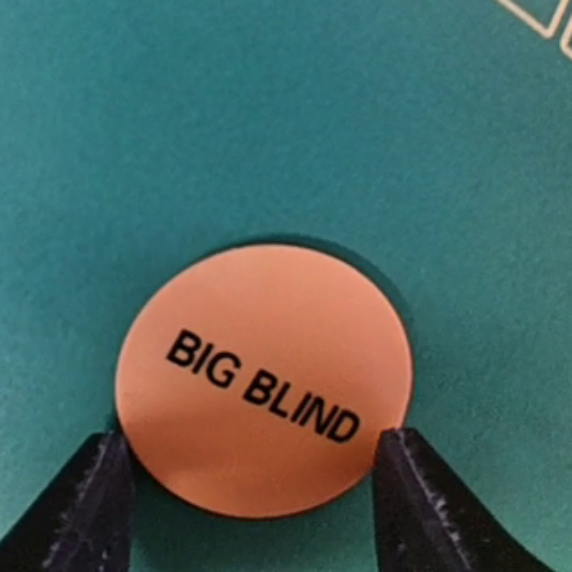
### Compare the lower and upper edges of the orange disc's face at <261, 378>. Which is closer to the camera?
upper

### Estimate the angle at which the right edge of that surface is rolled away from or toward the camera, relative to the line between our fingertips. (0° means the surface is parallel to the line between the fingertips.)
away by 5 degrees

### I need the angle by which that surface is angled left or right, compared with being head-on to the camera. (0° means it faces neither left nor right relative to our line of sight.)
right by 6 degrees

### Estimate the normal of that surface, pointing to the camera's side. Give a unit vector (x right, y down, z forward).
x=0.13, y=0.13, z=-0.98

